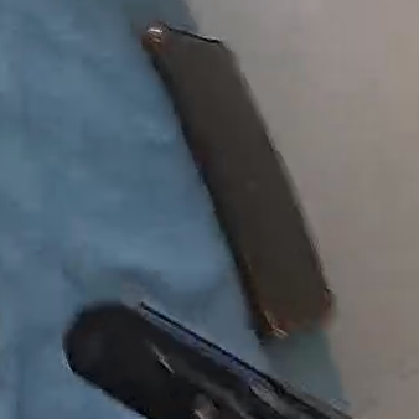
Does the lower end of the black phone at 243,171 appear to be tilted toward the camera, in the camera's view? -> yes
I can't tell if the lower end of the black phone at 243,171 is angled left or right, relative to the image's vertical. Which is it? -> right
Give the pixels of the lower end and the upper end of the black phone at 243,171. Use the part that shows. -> 299,335 and 171,13
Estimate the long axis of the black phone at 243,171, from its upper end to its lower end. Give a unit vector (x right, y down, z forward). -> x=0.38, y=0.90, z=-0.24
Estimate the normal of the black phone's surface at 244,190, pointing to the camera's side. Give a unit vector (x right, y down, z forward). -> x=0.75, y=-0.44, z=-0.50
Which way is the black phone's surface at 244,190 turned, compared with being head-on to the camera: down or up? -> up
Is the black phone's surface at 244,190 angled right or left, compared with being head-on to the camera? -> right
